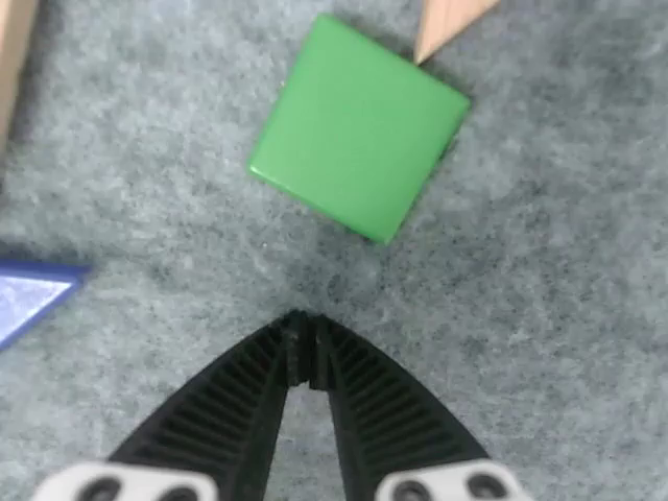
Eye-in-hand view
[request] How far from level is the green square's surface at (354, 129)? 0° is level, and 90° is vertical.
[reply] 1°
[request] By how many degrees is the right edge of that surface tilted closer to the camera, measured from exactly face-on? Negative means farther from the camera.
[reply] -4
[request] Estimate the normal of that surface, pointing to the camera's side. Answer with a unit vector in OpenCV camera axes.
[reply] [0.03, 0.27, -0.96]
